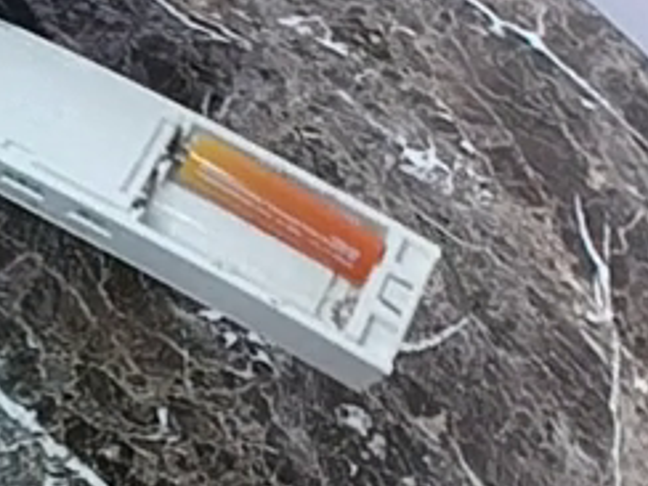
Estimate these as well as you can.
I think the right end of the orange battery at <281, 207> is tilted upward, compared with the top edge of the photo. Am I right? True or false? False.
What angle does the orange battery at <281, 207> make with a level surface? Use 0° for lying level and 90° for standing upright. 7 deg.
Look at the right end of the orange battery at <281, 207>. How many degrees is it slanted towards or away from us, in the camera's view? 1 deg away.
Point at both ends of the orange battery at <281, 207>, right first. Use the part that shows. <376, 265> and <184, 152>
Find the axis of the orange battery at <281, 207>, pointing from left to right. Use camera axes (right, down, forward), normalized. (0.86, 0.50, 0.08)
